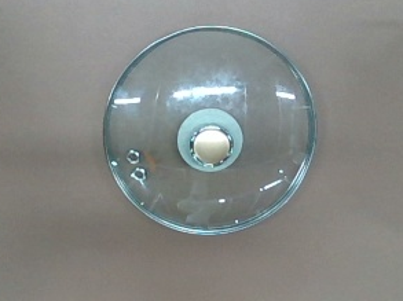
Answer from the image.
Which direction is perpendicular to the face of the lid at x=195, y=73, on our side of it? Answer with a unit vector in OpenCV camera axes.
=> x=0.07, y=0.21, z=-0.97
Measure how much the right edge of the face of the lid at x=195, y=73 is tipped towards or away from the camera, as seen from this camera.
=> away by 3 degrees
